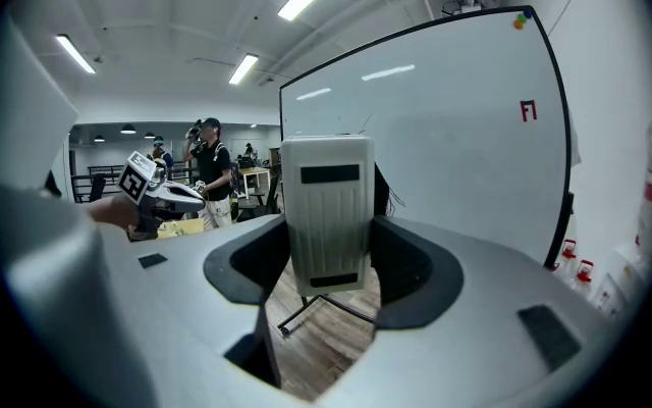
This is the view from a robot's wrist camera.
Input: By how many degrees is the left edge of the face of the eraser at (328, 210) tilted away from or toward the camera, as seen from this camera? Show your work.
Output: Normal (right, down, forward): (0.07, 0.39, -0.92)
Result: toward the camera by 5 degrees
